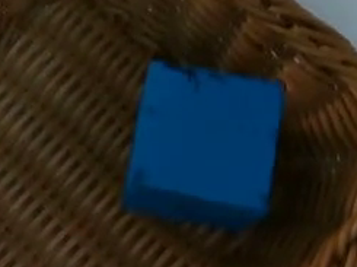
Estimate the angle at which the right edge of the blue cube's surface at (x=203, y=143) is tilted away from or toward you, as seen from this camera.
9° away.
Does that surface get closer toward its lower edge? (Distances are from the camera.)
Yes.
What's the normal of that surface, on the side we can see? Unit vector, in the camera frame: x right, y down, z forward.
x=0.12, y=-0.23, z=-0.97
